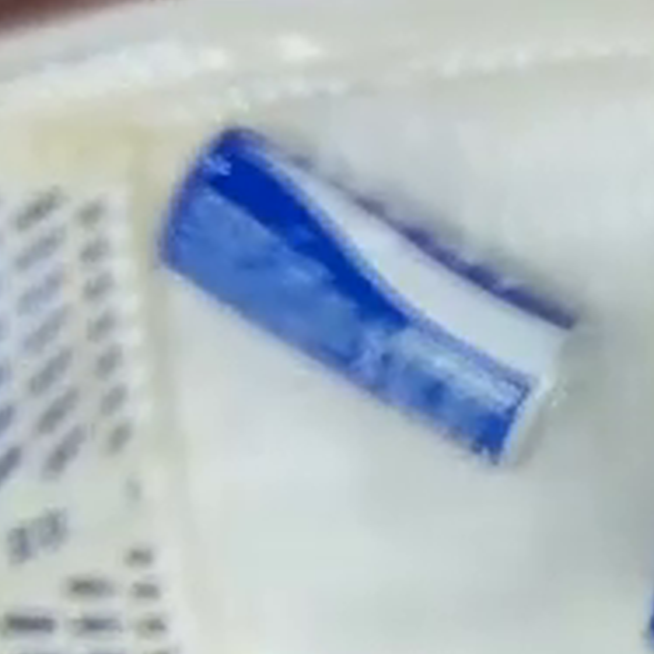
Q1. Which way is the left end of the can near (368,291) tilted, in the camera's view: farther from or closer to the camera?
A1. farther

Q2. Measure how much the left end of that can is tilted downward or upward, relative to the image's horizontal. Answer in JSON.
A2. {"direction": "up", "degrees": 32}

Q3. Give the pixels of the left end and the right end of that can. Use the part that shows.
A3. (186,177) and (552,402)

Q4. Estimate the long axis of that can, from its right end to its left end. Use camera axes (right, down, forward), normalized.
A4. (-0.81, -0.49, 0.31)

